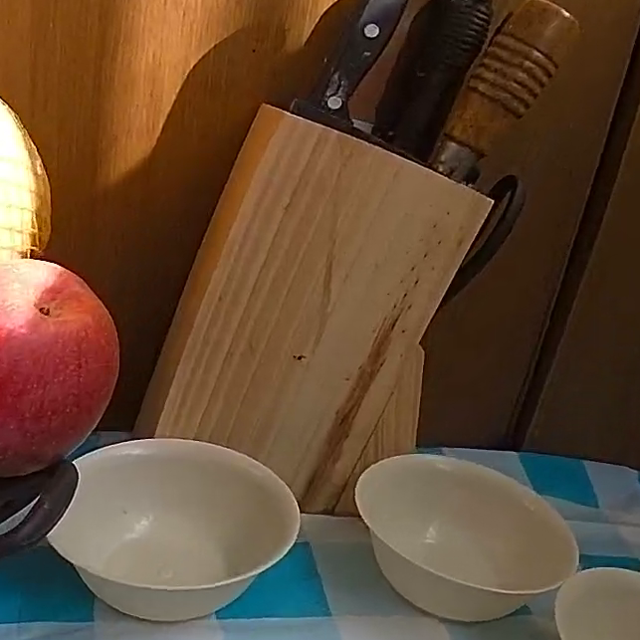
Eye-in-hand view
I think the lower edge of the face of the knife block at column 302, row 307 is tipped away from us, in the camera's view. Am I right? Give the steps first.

Normal (right, down, forward): [0.19, 0.35, -0.92]
Result: yes

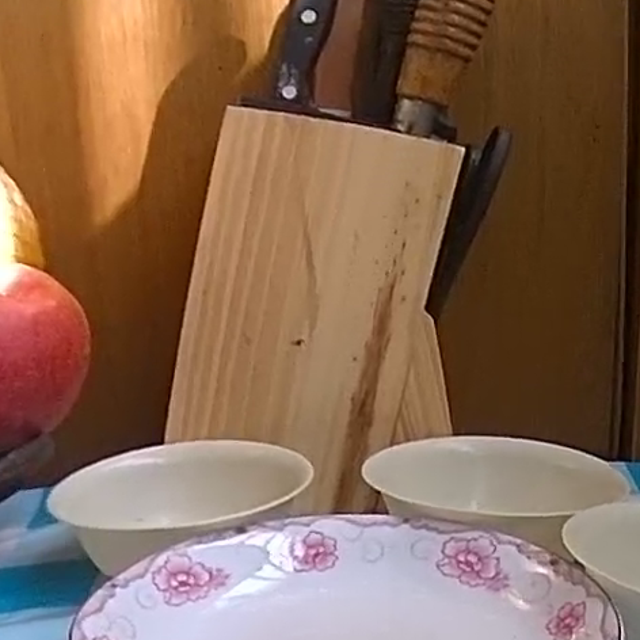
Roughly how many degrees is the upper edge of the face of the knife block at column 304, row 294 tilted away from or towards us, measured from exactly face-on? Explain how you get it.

Normal (right, down, forward): [-0.01, 0.14, -0.99]
Result: 7 deg towards

